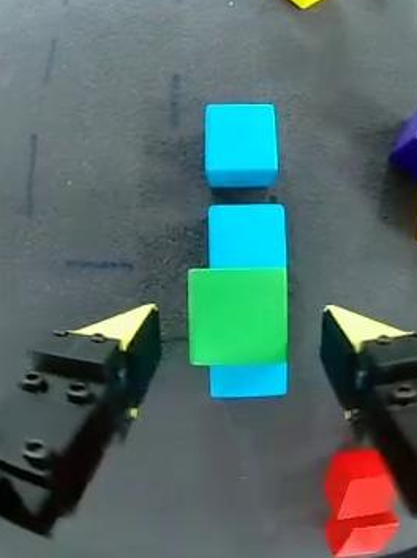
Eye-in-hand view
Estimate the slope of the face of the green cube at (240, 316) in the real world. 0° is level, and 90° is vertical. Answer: 1°
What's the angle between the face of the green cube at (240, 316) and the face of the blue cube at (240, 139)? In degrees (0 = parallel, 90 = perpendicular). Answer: 0°
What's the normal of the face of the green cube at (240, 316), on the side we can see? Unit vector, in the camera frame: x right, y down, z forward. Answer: [-0.06, 0.03, -1.00]
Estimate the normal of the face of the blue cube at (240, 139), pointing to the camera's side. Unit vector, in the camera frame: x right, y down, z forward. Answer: [-0.06, 0.04, -1.00]
